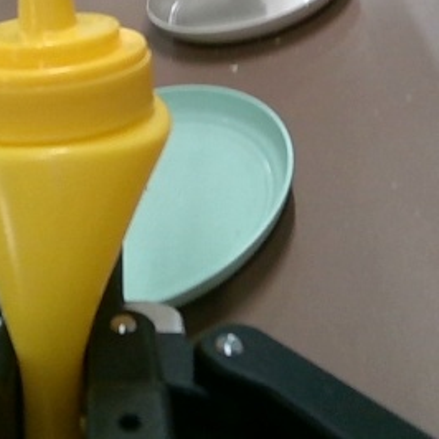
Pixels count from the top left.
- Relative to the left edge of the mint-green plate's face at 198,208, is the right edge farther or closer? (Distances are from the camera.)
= closer
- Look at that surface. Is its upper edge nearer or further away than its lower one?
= further away
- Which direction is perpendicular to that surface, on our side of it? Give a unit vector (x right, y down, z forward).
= (-0.27, -0.69, -0.67)
